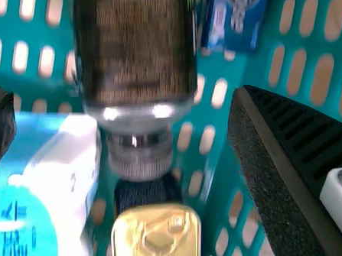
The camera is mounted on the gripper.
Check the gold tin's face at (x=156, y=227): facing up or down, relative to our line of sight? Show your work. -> Normal (right, down, forward): (0.18, 0.40, -0.90)
Result: Down.
